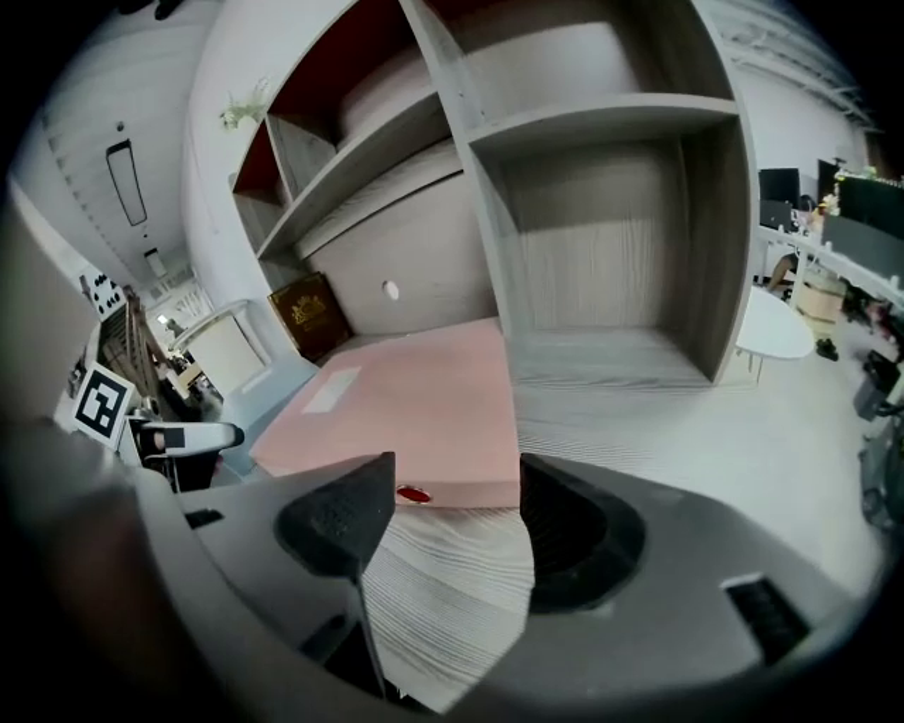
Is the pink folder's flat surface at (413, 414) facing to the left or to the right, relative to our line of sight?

Left

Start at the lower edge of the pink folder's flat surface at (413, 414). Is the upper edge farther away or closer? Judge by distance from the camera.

Farther away

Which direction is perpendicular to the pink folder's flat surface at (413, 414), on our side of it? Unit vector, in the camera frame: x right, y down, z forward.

[-0.28, -0.80, -0.53]

